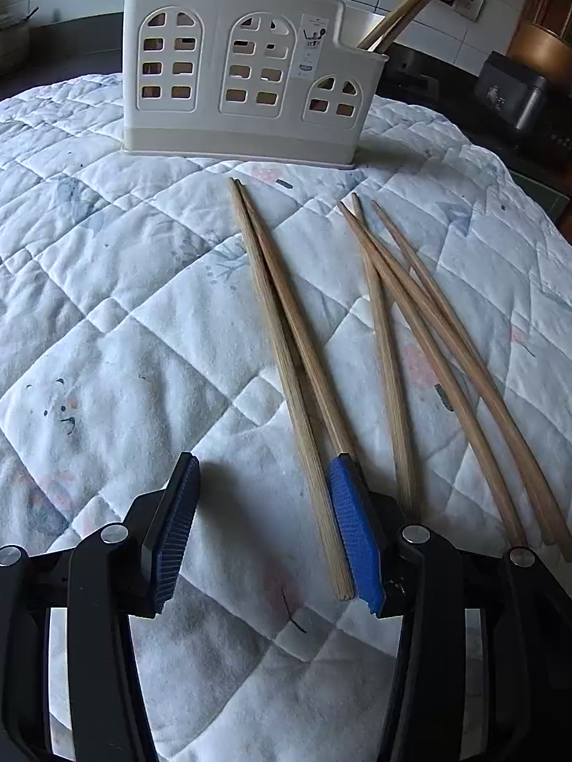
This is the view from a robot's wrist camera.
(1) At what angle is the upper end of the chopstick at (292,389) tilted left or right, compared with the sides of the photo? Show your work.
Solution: Ends: upper (233,178); lower (345,600)
Result: 15° left
